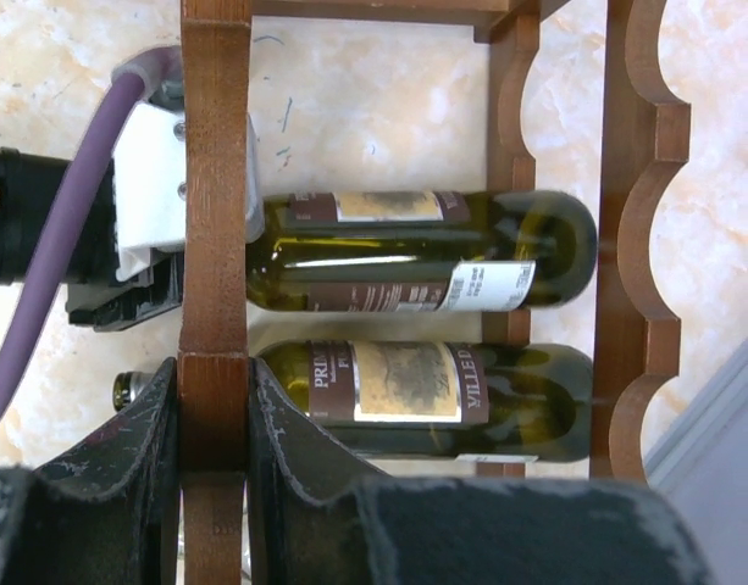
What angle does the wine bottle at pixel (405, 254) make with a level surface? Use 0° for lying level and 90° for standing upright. 7°
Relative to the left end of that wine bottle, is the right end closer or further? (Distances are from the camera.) Further
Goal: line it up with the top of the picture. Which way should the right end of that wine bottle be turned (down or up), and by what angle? Turn it down by 1°
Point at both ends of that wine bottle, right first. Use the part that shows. (597, 249) and (245, 258)
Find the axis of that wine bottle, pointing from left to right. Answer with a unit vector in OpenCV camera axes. (0.98, -0.02, 0.20)
